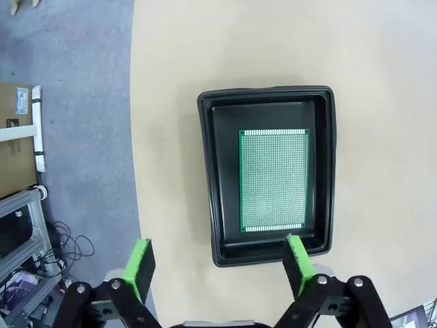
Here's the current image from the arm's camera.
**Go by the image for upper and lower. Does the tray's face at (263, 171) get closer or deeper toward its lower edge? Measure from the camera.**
Deeper.

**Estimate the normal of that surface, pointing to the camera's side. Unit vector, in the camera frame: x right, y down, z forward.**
x=0.00, y=0.21, z=-0.98

